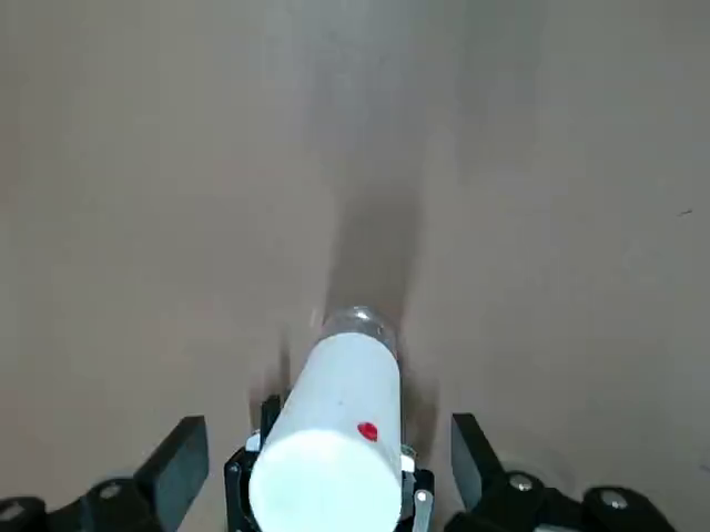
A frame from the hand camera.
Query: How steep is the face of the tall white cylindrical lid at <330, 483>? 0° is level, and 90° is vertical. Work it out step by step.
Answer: Normal (right, down, forward): x=-0.06, y=0.10, z=-0.99
Up: x=-0.08, y=0.18, z=-0.98
Result: 5°
